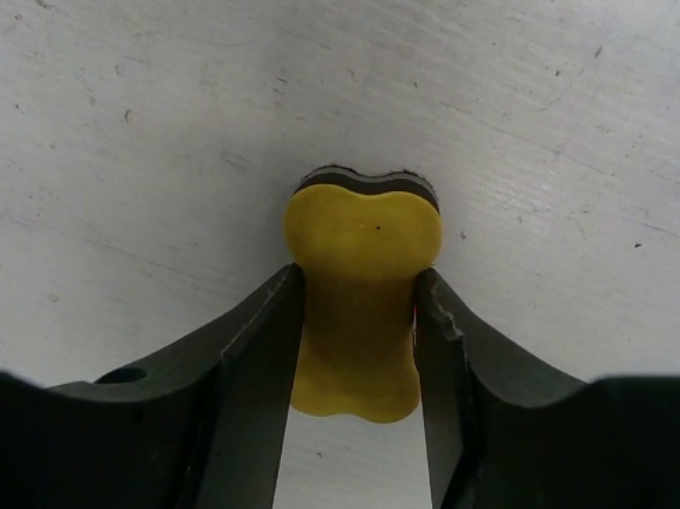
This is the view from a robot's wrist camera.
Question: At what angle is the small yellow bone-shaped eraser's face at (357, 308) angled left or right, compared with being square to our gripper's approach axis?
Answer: left by 3 degrees

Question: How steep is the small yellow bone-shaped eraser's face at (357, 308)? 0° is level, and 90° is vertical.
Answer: 4 degrees

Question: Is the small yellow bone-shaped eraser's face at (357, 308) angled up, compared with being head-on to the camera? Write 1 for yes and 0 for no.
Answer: 0

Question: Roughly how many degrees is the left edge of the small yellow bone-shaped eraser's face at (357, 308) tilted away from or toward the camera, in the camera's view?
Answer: away by 6 degrees

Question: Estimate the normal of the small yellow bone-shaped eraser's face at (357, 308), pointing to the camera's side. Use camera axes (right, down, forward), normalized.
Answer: [-0.13, 0.39, -0.91]

